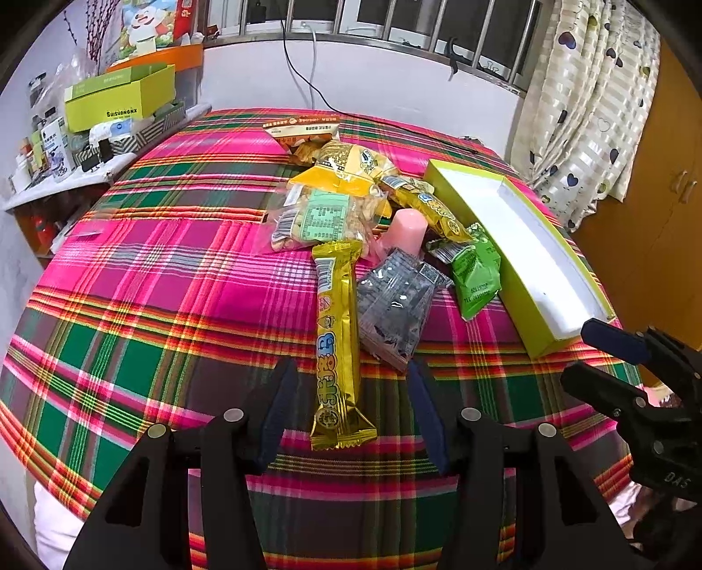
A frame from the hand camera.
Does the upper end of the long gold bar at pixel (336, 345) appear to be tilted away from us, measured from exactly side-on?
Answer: yes
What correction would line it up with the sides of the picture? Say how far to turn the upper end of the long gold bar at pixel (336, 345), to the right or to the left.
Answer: turn it right by 1°
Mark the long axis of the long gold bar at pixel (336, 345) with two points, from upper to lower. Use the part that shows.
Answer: (335, 239) and (338, 450)
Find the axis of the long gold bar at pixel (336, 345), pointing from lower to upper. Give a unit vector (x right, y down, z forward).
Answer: x=-0.03, y=-0.88, z=0.47
